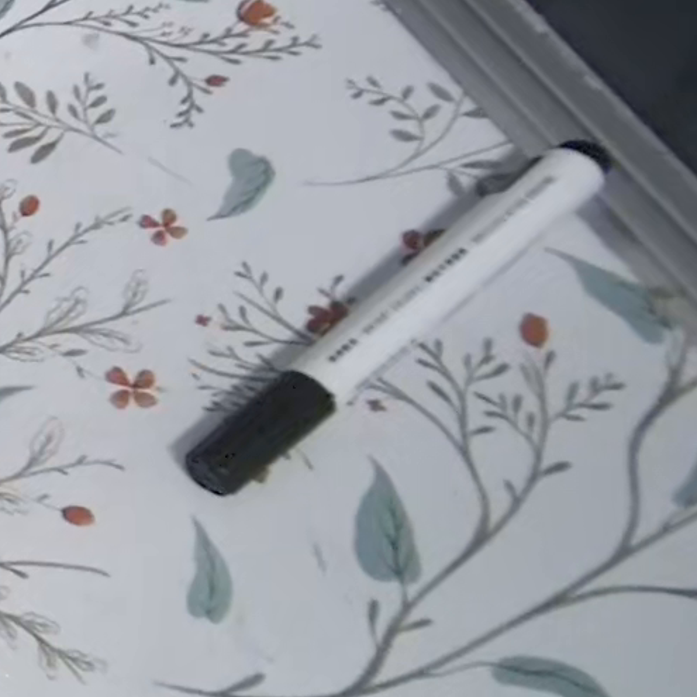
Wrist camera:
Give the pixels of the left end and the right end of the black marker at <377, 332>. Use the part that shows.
<200, 485> and <595, 145>
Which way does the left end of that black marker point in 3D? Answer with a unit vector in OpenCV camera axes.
(-0.57, 0.60, -0.56)
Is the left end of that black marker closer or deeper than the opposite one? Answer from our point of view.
closer
